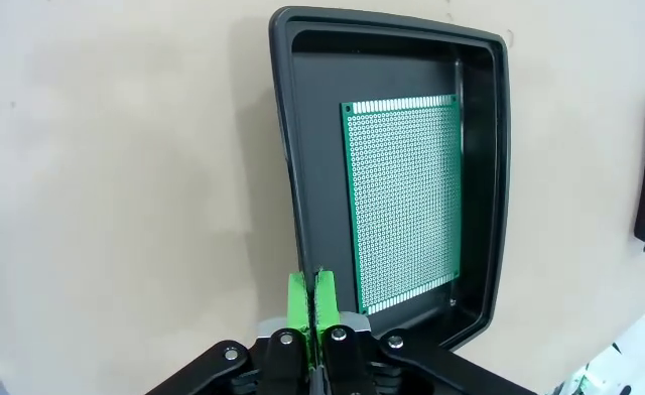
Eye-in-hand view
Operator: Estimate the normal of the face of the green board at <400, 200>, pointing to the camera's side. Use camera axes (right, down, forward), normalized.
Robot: (0.41, 0.21, -0.89)
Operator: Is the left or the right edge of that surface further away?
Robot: The right edge.
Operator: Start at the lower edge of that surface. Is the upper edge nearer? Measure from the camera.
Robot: Yes.
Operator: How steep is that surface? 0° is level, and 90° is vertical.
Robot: 6 degrees.
